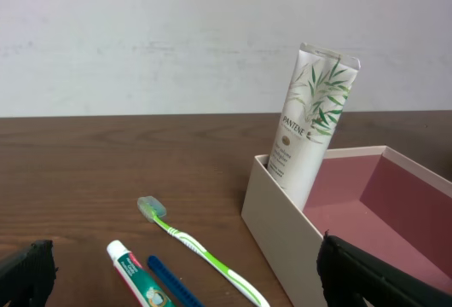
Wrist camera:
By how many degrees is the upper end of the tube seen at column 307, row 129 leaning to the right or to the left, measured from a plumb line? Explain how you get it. Ends: upper column 332, row 46; lower column 284, row 204
Axis, lower to upper (right, down, forward): (0.17, -0.91, -0.37)
Up: (0.13, -0.86, -0.50)
Result: 0°
